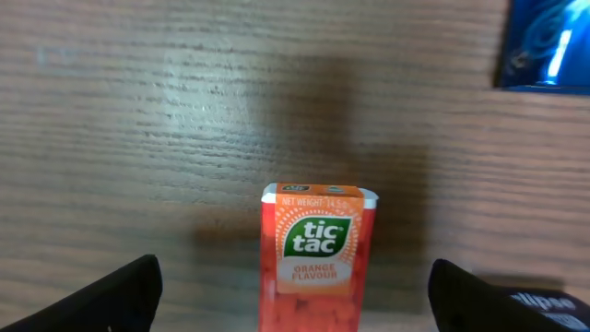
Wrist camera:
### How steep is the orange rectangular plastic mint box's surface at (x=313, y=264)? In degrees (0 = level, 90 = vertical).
4 degrees

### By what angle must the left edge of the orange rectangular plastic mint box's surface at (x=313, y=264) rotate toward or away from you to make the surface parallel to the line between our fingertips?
turn it 7 degrees away from me

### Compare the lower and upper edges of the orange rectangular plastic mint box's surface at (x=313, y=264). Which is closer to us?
the upper edge

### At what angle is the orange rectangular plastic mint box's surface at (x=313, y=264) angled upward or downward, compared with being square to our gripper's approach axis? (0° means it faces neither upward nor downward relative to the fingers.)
13 degrees upward

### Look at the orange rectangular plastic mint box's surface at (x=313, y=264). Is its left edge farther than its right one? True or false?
false

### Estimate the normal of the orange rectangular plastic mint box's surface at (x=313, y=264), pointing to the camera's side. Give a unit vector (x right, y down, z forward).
x=0.07, y=0.23, z=-0.97

